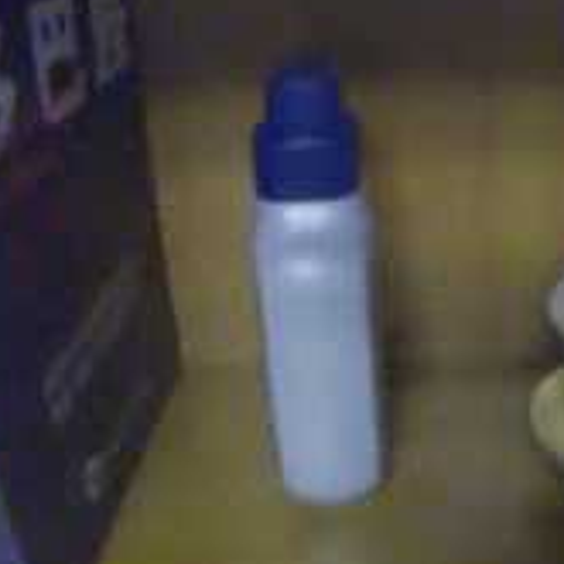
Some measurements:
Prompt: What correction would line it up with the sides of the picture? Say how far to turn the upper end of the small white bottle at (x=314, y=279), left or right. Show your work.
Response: Ends: upper (x=308, y=56); lower (x=327, y=501)
Result: Turn it 2 deg right

